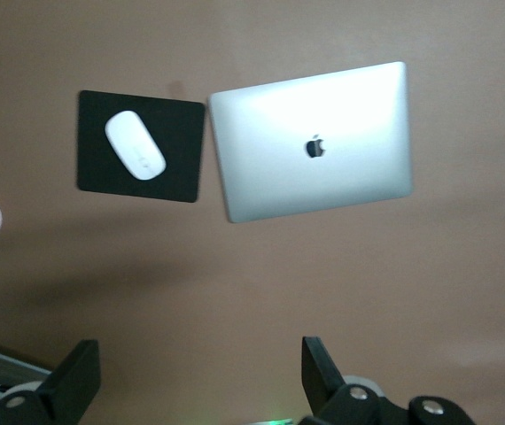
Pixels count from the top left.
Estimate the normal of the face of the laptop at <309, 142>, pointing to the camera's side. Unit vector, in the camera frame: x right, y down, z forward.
(0.07, 0.21, -0.98)
